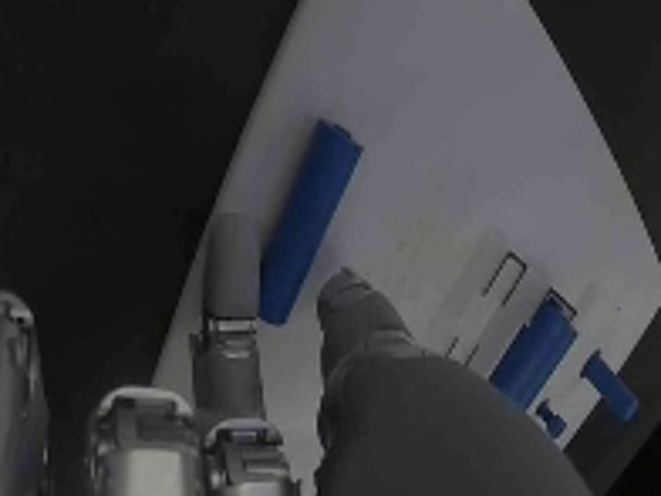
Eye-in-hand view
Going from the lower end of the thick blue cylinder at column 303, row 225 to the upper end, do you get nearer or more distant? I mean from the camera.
nearer

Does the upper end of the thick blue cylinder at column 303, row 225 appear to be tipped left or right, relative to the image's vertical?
right

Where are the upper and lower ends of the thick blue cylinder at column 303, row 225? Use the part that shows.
column 344, row 131 and column 264, row 319

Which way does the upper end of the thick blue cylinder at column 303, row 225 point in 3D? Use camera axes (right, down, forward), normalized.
x=0.47, y=-0.85, z=-0.23

